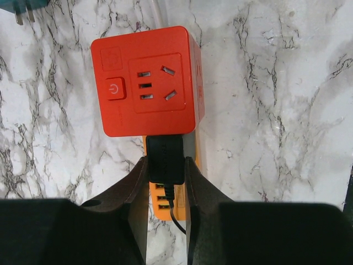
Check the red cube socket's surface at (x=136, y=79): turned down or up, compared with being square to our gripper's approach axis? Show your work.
Normal (right, down, forward): [-0.18, 0.22, -0.96]
Fingers: [0.00, -0.76, 0.65]
Result: Up.
